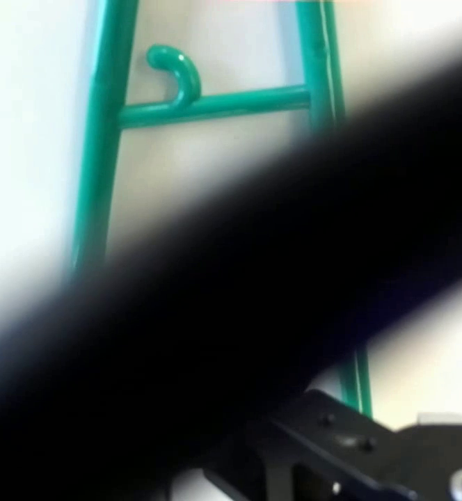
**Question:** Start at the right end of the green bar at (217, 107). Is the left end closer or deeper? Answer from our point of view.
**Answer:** deeper

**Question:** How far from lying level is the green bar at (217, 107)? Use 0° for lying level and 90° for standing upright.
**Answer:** 2°

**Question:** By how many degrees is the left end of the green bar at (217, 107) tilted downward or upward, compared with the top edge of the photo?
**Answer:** 8° down

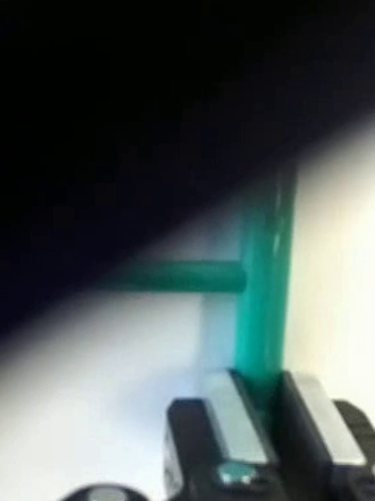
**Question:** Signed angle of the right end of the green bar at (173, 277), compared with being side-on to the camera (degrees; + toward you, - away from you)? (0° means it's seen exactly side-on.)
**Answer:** -4

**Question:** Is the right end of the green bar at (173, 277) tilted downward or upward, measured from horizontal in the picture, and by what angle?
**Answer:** 1° up

